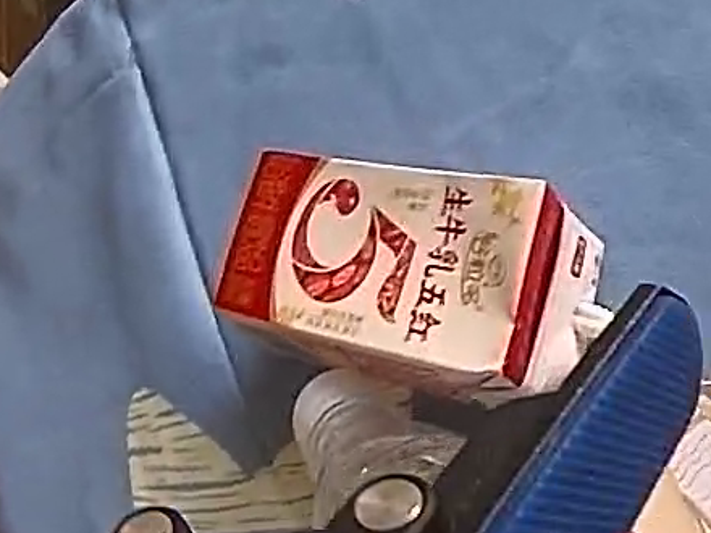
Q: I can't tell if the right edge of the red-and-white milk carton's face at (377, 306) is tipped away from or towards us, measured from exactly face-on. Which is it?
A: Towards us.
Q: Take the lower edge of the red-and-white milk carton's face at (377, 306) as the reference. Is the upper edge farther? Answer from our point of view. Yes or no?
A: Yes.
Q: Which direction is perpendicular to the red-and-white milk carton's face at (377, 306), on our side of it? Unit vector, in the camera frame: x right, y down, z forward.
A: (-0.57, -0.43, -0.70)
